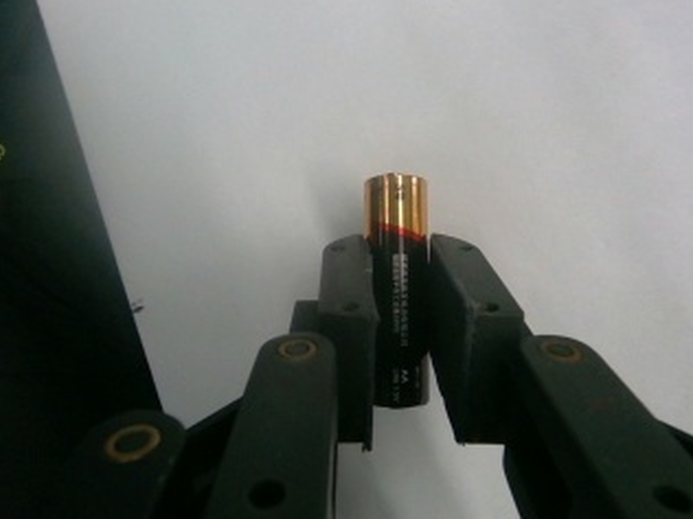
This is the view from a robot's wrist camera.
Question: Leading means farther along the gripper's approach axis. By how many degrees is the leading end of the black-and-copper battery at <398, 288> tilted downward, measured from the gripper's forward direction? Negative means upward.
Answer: -67

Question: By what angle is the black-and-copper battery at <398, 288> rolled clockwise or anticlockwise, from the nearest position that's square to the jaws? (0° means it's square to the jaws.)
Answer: Anticlockwise by 2°.

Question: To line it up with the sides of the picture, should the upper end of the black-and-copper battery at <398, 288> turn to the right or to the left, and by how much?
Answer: Turn it right by 2°.

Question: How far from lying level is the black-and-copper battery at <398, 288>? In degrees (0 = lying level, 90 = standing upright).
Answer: 6°.

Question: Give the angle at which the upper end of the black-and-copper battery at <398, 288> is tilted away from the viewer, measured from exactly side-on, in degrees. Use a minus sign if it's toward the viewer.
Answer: 1

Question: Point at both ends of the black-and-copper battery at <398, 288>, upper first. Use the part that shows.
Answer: <395, 173> and <402, 406>

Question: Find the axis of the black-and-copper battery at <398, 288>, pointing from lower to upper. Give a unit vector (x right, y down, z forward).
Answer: (-0.02, -1.00, 0.07)

